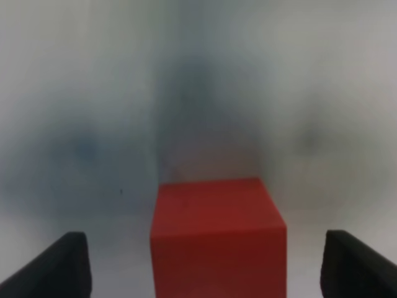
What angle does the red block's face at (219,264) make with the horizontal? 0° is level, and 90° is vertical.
3°
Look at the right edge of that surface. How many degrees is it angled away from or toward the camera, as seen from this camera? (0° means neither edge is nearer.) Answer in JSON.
{"direction": "away", "degrees": 4}
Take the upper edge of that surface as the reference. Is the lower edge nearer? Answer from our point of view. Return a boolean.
false
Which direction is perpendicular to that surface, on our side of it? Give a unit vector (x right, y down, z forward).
[0.02, 0.23, -0.97]
